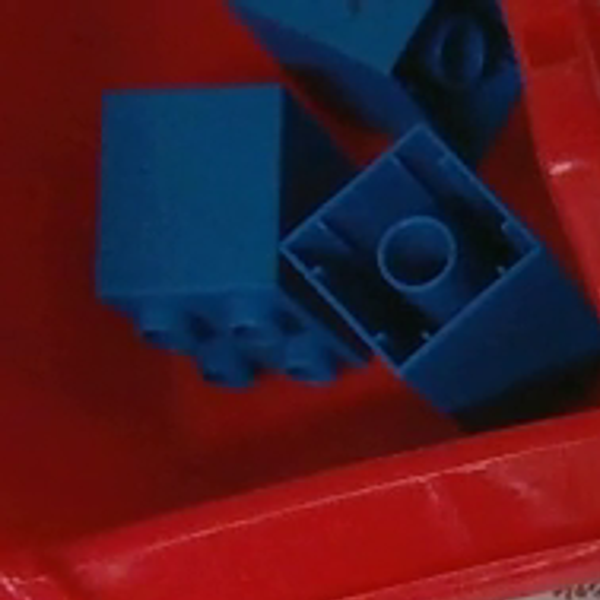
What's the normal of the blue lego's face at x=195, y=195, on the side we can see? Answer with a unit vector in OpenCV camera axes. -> x=-0.48, y=-0.42, z=-0.77
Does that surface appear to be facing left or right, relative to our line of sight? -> left
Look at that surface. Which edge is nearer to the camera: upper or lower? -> lower
